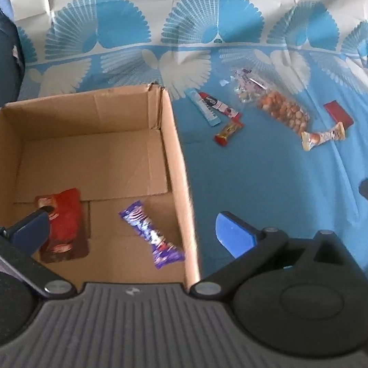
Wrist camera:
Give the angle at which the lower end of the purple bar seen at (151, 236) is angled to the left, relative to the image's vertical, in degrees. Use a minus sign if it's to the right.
-38

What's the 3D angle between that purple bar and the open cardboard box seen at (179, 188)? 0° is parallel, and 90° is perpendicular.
31 degrees.

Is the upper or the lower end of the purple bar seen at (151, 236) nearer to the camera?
The lower end.

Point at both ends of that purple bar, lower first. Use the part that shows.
(175, 267) and (128, 205)

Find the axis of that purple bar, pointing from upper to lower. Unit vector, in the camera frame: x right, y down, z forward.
(0.62, 0.60, -0.51)

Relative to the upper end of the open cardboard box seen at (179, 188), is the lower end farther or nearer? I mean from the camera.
Nearer.

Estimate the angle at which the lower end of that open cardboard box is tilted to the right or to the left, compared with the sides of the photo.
10 degrees to the right.

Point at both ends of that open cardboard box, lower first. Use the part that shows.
(195, 286) and (160, 89)

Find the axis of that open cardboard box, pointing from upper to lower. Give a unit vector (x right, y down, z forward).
(0.17, 0.88, -0.45)

